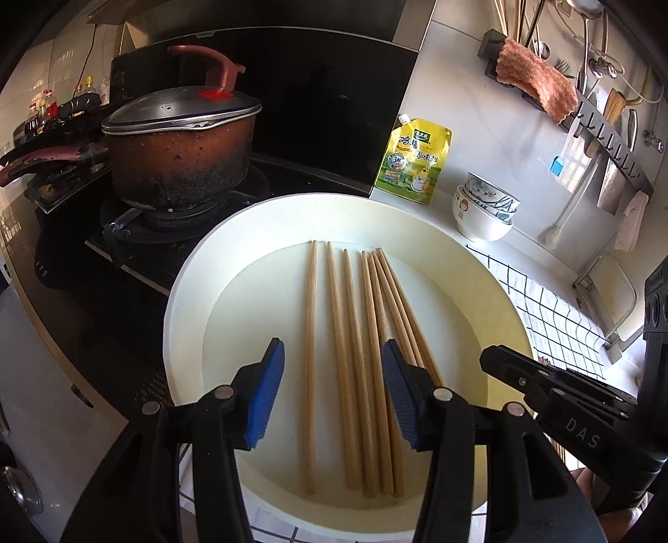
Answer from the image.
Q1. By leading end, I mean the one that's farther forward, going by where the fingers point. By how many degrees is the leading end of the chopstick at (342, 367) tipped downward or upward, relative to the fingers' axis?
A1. 33° up

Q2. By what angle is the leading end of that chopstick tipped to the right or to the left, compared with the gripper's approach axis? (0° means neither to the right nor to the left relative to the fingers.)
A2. 5° left

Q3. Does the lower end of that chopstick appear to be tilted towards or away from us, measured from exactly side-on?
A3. Towards

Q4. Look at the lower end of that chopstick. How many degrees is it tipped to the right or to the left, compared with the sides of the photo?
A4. 6° right

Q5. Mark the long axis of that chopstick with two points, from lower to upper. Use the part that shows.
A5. (355, 489) and (329, 242)

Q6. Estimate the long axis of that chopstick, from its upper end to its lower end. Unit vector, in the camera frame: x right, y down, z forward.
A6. [0.08, 0.72, -0.69]

